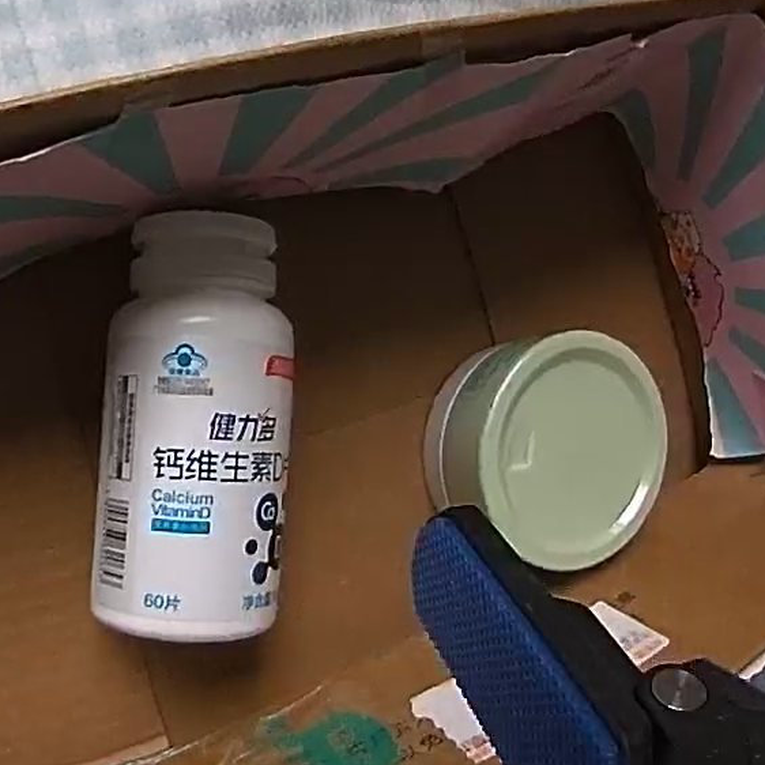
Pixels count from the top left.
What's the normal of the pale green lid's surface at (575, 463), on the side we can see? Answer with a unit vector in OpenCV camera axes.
[0.33, -0.03, -0.94]
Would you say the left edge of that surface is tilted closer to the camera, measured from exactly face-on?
Yes
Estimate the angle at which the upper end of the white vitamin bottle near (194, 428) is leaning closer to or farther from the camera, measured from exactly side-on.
Farther by 3°
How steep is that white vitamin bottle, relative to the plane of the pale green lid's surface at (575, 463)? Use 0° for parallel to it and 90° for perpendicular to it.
3°
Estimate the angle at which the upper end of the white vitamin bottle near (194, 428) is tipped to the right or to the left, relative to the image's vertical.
Right by 6°
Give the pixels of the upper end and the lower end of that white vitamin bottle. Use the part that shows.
(213, 211) and (168, 642)
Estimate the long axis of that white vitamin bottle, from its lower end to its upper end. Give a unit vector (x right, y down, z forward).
[0.05, -0.99, 0.12]
